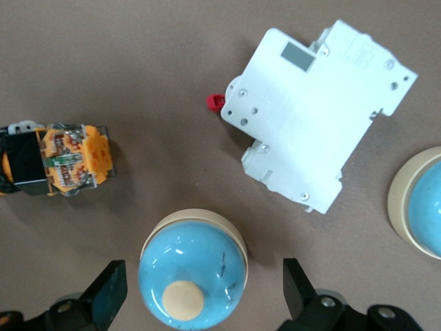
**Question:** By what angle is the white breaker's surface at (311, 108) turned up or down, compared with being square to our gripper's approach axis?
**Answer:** 1° down

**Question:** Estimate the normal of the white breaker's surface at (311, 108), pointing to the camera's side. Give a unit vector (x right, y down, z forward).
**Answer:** (-0.04, 0.14, -0.99)

